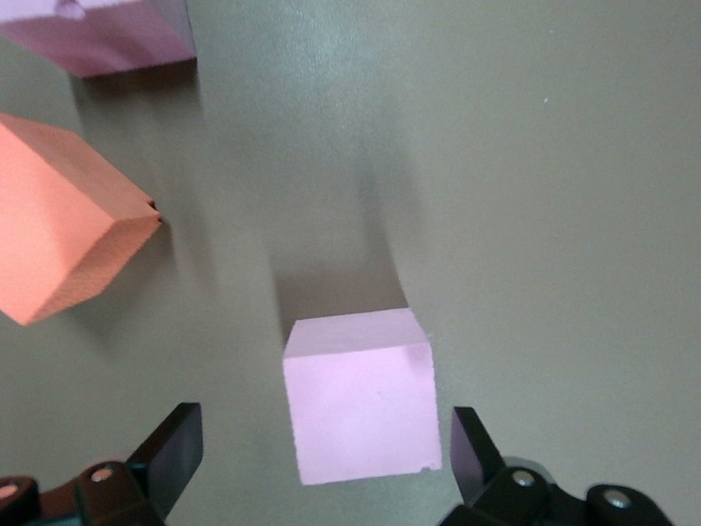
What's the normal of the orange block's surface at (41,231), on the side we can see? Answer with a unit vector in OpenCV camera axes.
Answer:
[0.04, 0.13, -0.99]
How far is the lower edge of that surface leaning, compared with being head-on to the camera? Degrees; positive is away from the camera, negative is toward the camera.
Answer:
5
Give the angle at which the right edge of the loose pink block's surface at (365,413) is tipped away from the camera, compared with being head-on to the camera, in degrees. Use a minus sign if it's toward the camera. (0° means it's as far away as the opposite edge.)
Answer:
4
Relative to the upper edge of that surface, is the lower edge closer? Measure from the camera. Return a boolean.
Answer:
false
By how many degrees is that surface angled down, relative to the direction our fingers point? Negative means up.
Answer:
3
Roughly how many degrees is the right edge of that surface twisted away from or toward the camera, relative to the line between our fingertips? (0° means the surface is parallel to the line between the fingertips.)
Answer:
away from the camera by 2°
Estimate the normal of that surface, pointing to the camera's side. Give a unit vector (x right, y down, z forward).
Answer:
[0.03, 0.13, -0.99]
